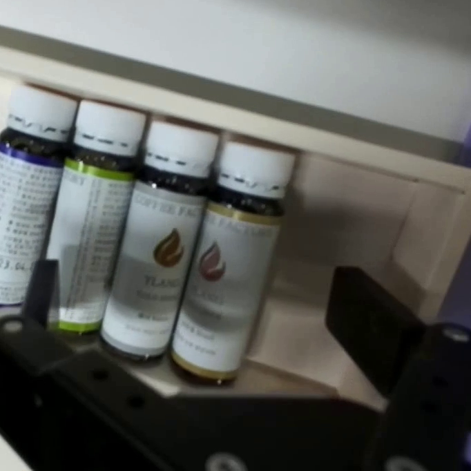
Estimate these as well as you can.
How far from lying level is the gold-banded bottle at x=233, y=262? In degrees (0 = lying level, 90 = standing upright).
1°
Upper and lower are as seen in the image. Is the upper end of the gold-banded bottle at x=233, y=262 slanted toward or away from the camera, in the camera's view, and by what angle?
Toward by 17°
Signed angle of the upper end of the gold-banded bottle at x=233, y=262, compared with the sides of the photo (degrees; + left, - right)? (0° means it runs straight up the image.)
-15
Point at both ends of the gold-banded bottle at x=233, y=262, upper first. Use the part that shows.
x=265, y=146 and x=202, y=378
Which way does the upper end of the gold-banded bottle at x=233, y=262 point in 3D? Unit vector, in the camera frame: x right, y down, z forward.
(0.25, -0.94, -0.22)
